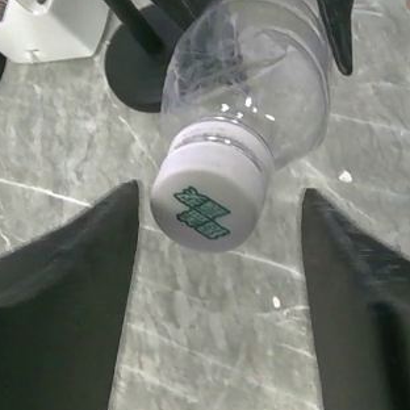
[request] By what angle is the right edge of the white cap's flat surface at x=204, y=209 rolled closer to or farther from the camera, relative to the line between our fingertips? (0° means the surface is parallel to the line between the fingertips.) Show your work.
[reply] Normal (right, down, forward): [-0.25, 0.58, -0.77]
Line between the fingertips: [1.00, 0.02, -0.08]
Result: Closer by 10 deg
